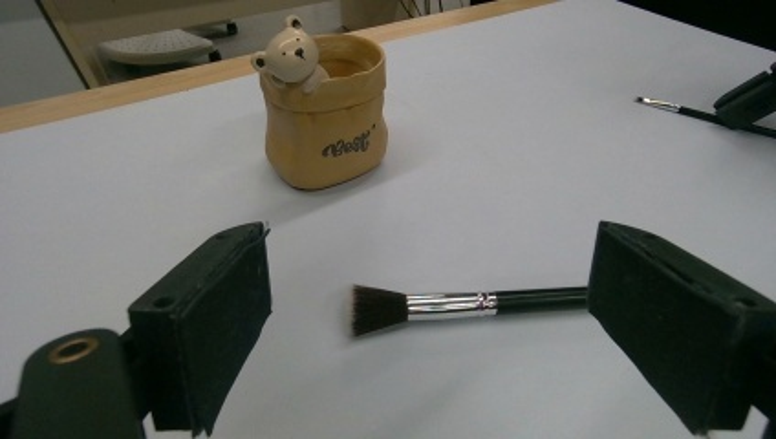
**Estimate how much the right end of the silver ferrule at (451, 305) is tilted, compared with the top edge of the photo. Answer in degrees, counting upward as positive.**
3

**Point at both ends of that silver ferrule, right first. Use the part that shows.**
(497, 303) and (407, 308)

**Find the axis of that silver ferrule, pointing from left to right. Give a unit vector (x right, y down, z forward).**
(1.00, -0.05, 0.04)

